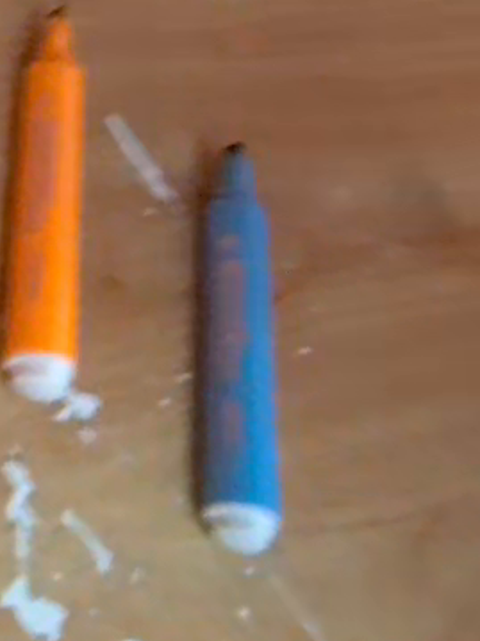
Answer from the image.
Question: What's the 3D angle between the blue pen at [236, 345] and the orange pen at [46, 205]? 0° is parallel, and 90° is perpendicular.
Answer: 4°

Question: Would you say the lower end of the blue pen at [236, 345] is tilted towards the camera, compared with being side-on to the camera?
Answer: Yep

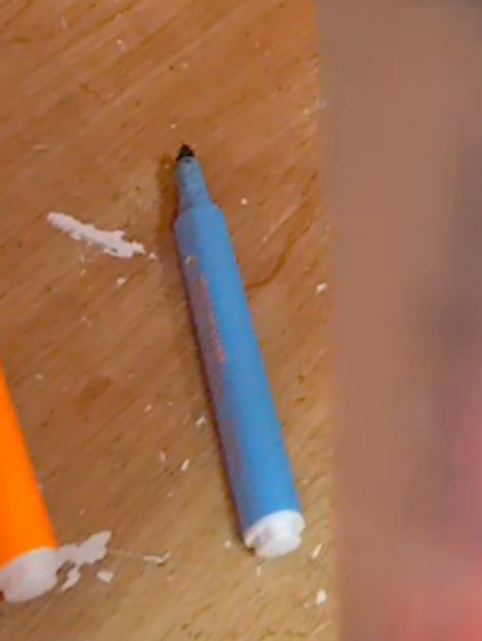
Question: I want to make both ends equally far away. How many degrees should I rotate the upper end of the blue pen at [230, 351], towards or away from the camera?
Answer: Turn it towards the camera by 31°

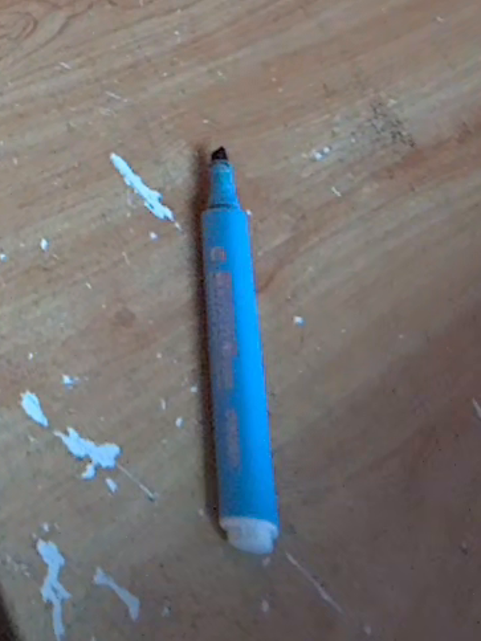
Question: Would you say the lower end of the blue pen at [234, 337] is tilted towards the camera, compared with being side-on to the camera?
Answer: Yep

